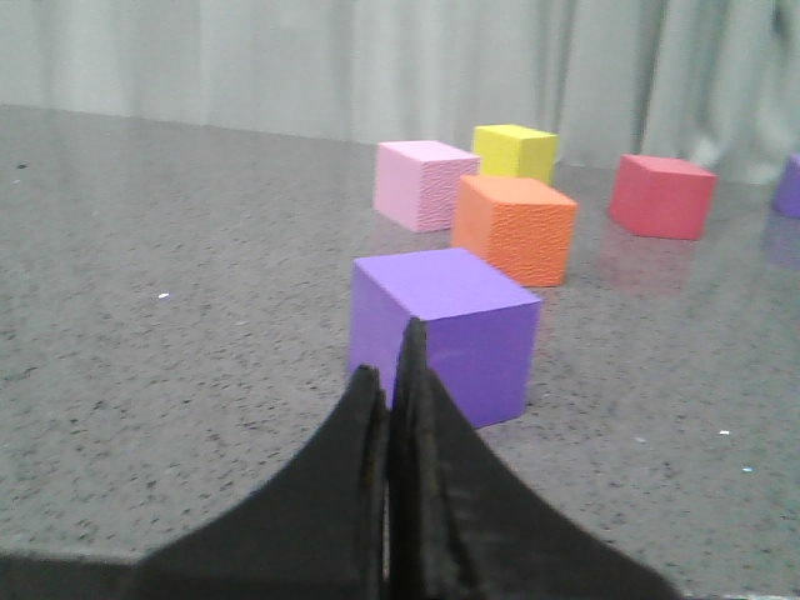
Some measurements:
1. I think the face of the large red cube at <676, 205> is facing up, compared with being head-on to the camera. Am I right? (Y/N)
N
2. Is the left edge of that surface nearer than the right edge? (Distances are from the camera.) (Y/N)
Y
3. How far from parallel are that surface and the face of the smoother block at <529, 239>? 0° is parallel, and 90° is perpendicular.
11 deg
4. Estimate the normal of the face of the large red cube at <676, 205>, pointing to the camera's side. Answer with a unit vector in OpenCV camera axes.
(0.08, 0.43, -0.90)
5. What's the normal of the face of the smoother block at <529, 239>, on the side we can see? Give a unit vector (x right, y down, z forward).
(0.27, 0.45, -0.85)
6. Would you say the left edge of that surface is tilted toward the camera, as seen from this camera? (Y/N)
Y
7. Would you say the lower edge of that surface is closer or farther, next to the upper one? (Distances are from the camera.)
farther
